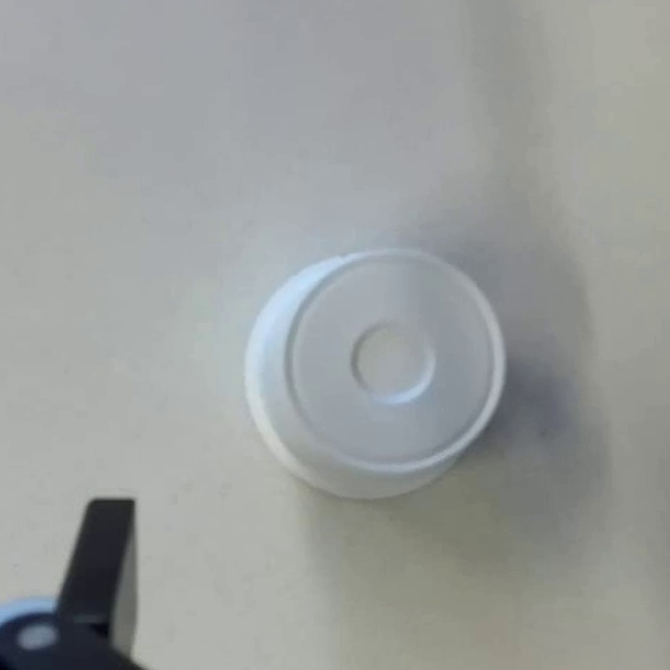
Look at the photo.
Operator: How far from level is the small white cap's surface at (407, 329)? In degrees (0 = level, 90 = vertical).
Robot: 1 degree
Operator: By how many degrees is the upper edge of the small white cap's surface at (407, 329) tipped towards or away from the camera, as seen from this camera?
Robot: 5 degrees away
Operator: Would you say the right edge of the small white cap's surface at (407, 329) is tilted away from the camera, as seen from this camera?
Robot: yep
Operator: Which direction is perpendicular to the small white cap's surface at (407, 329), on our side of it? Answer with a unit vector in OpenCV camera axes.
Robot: x=0.07, y=-0.08, z=-0.99
